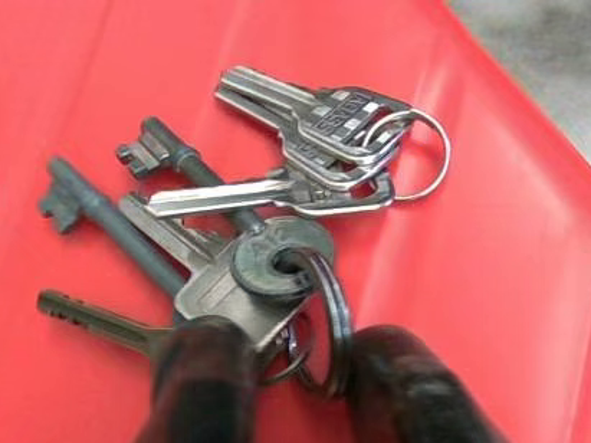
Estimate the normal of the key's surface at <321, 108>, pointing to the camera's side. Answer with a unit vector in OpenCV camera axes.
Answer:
(-0.20, -0.64, -0.74)
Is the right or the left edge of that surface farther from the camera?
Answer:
left
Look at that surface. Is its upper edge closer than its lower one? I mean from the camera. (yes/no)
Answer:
no
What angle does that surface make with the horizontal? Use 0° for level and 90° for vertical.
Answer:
13°
